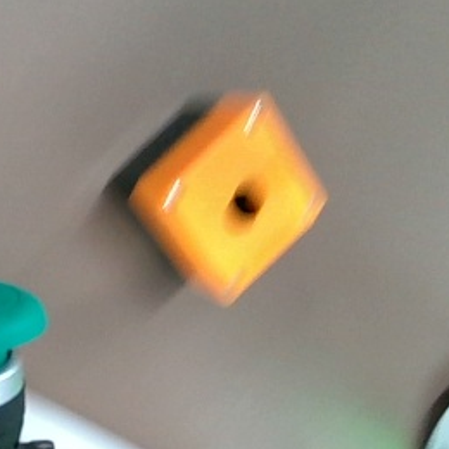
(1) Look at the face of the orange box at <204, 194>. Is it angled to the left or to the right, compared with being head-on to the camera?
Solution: To the right
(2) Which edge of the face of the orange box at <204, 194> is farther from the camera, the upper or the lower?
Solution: The lower edge
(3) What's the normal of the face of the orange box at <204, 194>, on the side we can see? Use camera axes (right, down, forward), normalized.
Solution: x=0.56, y=0.20, z=-0.80
